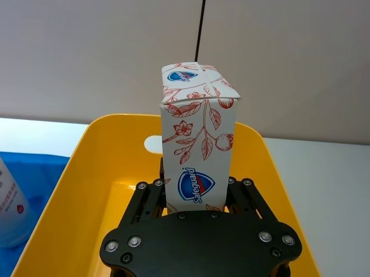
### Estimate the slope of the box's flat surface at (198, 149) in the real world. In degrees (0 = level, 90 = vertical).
81°

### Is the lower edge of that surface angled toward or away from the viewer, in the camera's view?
away

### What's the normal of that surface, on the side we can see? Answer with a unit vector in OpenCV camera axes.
(0.06, 0.54, -0.84)

